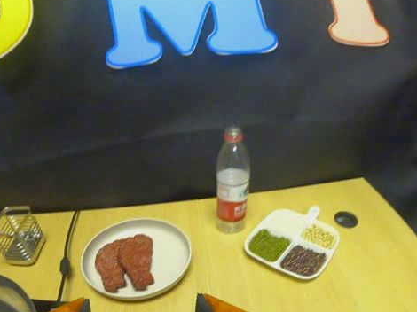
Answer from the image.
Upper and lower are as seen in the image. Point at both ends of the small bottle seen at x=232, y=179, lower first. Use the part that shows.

x=229, y=232 and x=232, y=125

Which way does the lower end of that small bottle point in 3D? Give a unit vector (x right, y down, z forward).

(0.02, 0.96, 0.26)

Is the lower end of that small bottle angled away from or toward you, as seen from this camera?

Away from me.

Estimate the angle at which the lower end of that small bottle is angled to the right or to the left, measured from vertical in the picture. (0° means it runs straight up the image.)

To the left by 2°.

